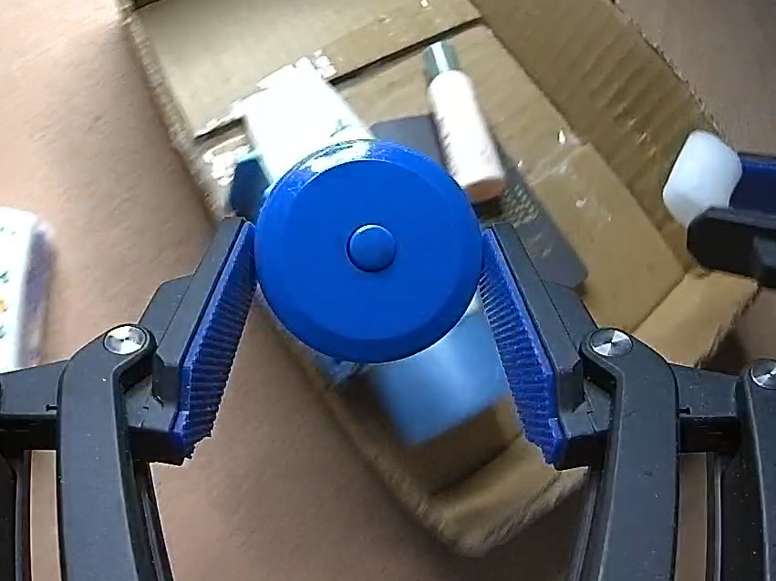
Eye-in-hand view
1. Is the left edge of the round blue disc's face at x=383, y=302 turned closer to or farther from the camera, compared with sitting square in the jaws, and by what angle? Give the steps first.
Normal (right, down, forward): (0.11, 0.02, -0.99)
Line between the fingertips: (1.00, -0.01, 0.05)
Result: 4° closer to the camera
